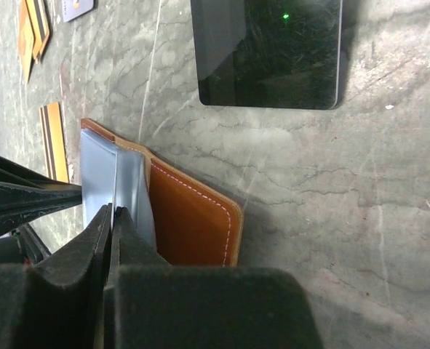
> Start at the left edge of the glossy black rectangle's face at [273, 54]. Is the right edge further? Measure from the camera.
No
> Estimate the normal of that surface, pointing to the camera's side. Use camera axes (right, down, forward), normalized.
x=-0.71, y=0.25, z=-0.66
